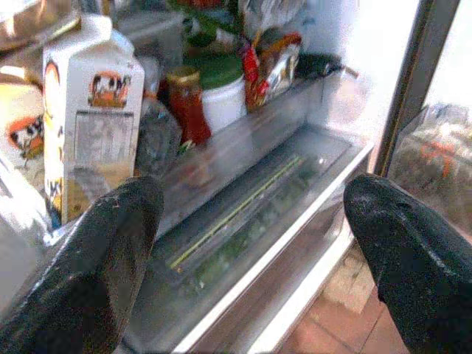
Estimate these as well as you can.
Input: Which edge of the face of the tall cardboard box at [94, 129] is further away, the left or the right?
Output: Right.
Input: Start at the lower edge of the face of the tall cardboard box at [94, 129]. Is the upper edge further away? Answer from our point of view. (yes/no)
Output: No.
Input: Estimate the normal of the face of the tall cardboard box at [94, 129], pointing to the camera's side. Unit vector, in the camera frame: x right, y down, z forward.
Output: [0.65, 0.40, -0.65]
